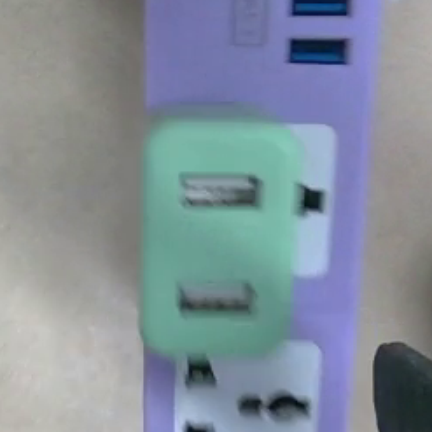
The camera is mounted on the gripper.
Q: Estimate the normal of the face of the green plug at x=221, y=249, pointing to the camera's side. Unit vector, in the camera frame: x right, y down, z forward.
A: (0.06, 0.21, -0.98)
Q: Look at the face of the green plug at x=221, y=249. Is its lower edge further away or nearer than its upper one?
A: further away
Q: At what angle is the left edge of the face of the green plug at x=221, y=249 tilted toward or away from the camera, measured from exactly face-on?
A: 4° toward
